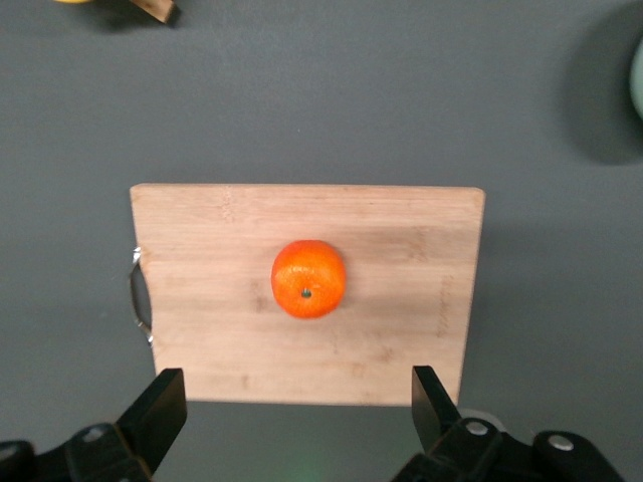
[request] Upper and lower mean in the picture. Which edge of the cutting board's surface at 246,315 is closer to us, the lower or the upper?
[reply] the upper edge
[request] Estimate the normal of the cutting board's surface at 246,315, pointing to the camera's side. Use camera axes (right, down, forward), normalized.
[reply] (-0.05, 0.29, -0.96)
